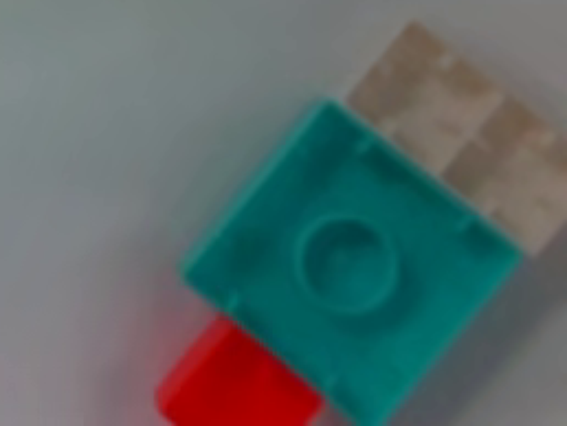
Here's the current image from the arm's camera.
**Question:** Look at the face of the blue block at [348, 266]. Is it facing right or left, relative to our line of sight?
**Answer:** right

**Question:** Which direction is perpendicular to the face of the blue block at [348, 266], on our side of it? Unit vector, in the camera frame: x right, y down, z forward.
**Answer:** [0.16, 0.05, -0.99]

